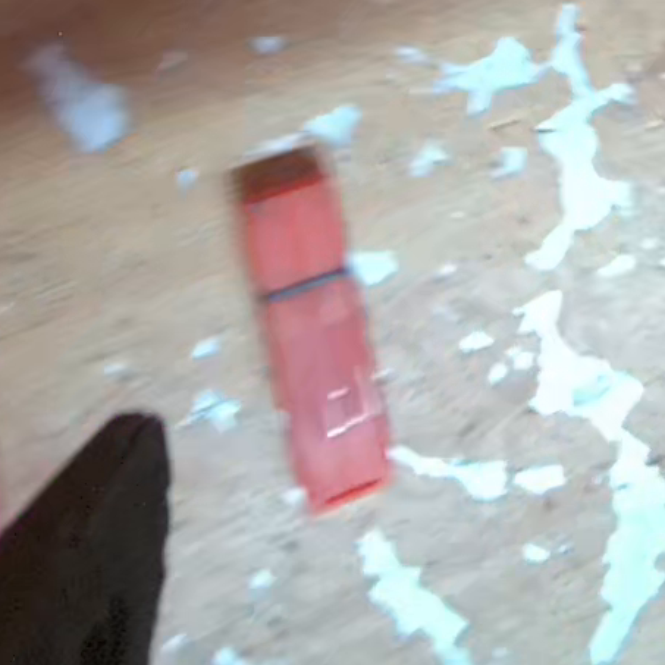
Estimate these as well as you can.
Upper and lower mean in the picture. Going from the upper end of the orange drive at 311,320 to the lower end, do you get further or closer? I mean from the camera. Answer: Further
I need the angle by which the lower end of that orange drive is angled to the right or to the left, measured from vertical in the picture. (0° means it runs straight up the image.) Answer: Right by 13 deg
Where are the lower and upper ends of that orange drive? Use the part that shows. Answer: 353,501 and 272,155
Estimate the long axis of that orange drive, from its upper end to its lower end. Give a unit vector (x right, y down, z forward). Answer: [0.27, 0.91, 0.32]
